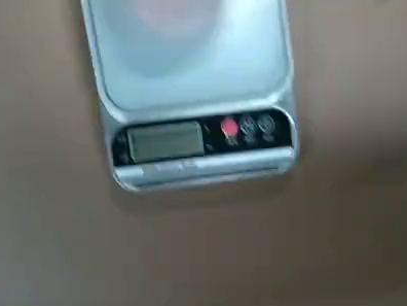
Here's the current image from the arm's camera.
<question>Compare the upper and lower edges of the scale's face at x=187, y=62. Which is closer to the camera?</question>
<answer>lower</answer>
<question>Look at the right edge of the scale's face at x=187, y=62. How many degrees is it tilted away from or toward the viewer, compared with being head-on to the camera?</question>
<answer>away by 2°</answer>
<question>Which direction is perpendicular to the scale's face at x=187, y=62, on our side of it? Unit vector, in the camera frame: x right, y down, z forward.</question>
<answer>[0.07, -0.13, -0.99]</answer>
